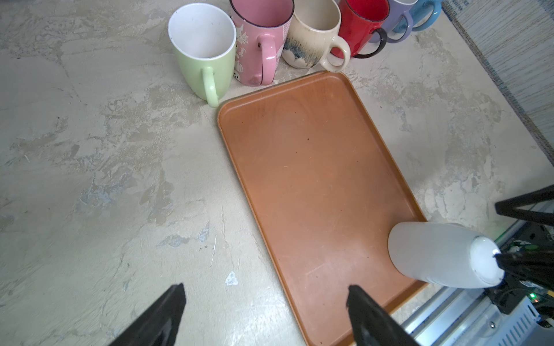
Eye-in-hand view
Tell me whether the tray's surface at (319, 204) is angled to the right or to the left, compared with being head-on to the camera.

to the right

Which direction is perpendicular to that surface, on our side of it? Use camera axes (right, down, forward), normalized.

x=0.23, y=-0.23, z=-0.95

